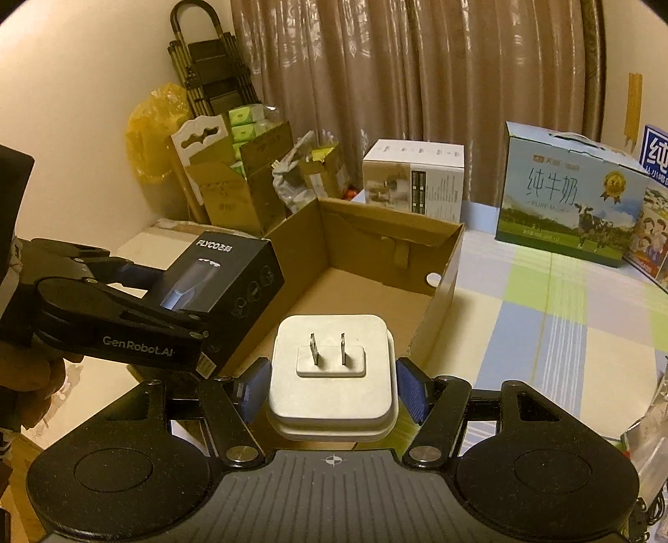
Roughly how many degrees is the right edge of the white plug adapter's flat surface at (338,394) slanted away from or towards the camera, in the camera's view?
0 deg.
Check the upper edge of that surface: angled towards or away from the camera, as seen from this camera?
Away from the camera.
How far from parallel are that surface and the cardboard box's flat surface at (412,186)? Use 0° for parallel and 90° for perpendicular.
86 deg.
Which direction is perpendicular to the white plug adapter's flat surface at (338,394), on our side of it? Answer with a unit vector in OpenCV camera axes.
(-0.01, -0.70, -0.72)
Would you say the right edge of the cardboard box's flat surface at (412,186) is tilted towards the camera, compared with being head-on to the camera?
Yes.
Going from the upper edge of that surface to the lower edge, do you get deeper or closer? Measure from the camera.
Deeper.
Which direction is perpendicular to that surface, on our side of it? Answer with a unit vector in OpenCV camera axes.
(-0.35, 0.63, -0.70)
